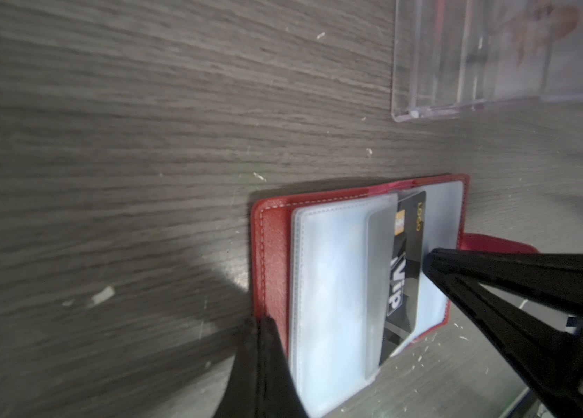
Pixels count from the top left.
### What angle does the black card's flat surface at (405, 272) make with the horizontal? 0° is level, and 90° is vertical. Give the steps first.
Normal (right, down, forward): [0.61, 0.17, -0.78]
Up: [0.58, 0.20, -0.79]
Result: 2 degrees.

